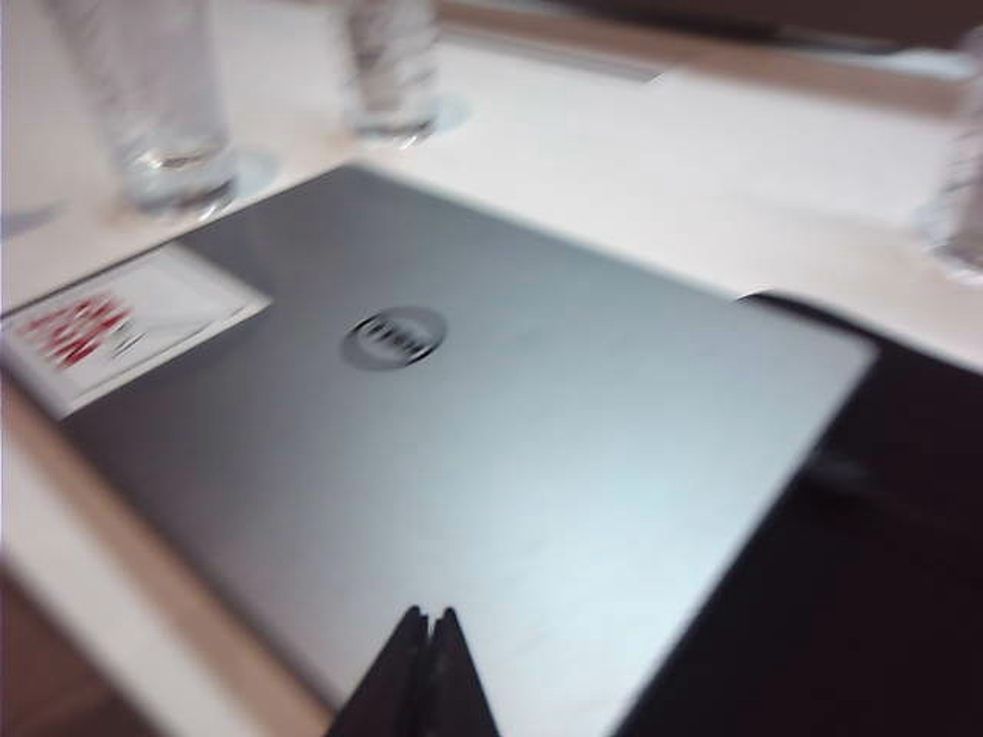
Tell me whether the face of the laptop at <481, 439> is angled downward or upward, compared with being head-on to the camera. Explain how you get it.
Normal (right, down, forward): (-0.04, -0.75, -0.66)
Result: Up.

